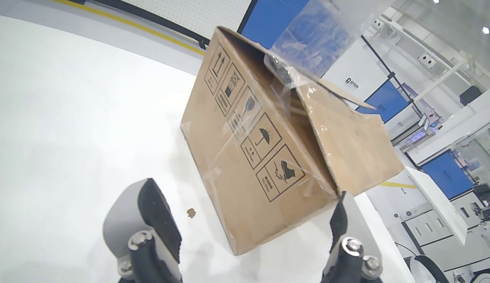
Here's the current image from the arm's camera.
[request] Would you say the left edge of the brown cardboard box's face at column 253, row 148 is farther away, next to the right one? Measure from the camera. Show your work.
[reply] Normal (right, down, forward): (-0.74, -0.03, -0.67)
Result: Yes
